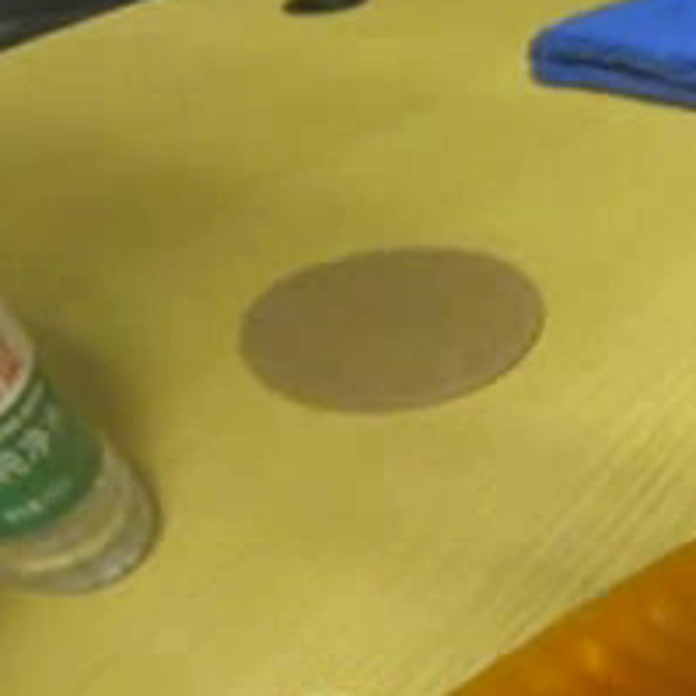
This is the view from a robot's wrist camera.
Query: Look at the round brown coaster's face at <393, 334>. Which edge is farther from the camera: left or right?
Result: The left edge
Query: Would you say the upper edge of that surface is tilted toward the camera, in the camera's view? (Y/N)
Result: N
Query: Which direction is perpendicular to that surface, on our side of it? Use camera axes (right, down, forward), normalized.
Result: x=-0.24, y=-0.76, z=-0.61
